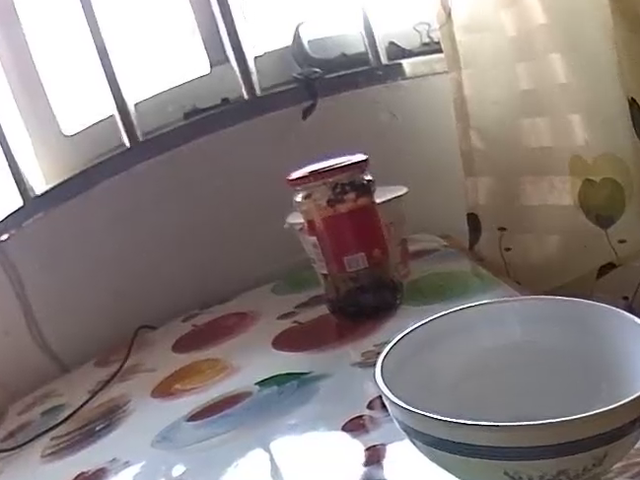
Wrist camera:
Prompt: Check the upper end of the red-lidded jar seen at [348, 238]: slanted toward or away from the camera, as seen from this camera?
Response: toward the camera

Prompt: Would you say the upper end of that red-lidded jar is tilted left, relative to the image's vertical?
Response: yes

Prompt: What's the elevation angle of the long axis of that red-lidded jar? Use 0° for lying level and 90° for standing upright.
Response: 89°

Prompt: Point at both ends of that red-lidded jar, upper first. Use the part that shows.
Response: [325, 160] and [370, 318]

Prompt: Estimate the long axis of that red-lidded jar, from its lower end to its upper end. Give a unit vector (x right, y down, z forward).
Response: x=-0.28, y=-0.94, z=-0.18

